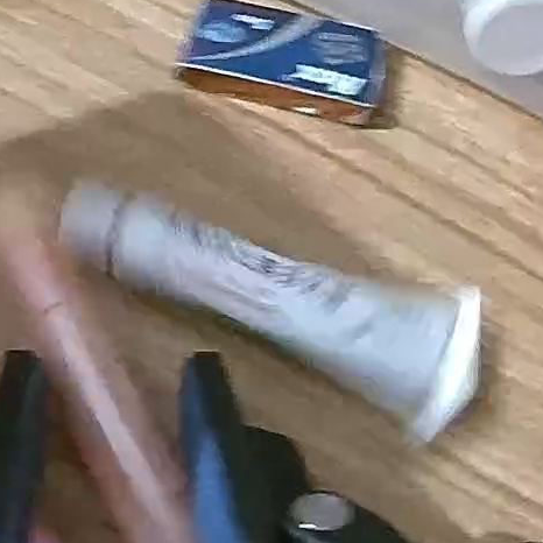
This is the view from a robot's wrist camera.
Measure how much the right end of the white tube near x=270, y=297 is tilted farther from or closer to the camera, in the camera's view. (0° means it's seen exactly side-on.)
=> 7 deg closer
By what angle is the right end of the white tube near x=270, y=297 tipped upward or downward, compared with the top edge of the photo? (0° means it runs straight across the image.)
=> 23 deg down
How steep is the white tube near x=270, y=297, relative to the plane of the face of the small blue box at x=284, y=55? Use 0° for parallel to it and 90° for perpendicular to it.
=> 0 deg
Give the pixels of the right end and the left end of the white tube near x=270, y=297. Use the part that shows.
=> x=477, y=385 and x=62, y=207
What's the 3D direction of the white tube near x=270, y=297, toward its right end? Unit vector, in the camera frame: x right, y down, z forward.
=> (0.91, 0.38, -0.13)
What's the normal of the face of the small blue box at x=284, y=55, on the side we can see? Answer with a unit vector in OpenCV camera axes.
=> (0.08, -0.48, -0.88)
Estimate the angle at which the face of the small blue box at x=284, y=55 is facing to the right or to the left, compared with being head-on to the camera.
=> 6 deg right
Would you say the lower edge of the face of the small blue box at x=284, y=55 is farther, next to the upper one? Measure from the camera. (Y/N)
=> N
